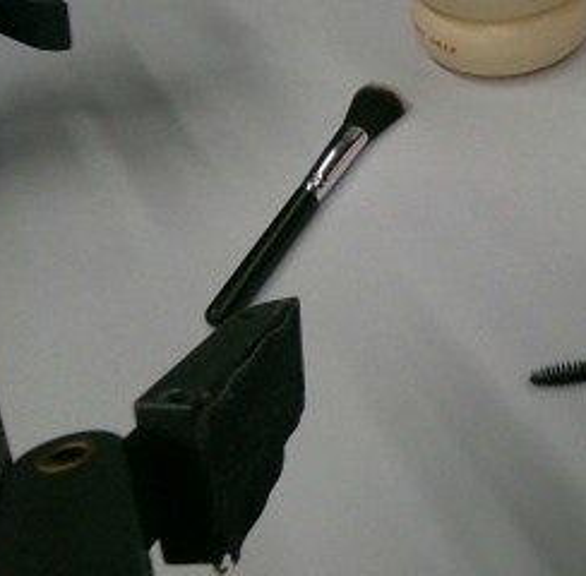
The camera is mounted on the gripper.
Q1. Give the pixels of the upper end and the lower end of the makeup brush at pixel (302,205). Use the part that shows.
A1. (388,88) and (214,325)

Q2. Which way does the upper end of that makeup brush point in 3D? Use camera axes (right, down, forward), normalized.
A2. (0.52, -0.80, 0.29)

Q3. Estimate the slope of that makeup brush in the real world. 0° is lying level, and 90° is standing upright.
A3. 0 deg

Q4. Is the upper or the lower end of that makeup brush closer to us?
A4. The lower end

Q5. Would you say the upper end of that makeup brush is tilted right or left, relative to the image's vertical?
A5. Right

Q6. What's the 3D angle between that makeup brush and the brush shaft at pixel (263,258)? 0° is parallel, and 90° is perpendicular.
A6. 3 deg

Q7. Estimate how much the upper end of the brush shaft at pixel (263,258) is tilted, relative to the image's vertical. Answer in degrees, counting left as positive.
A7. -37

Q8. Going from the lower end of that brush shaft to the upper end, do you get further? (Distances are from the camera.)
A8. Yes

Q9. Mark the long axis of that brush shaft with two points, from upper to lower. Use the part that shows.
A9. (310,194) and (213,324)

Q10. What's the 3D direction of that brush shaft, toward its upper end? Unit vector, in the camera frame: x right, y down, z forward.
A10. (0.54, -0.80, 0.24)

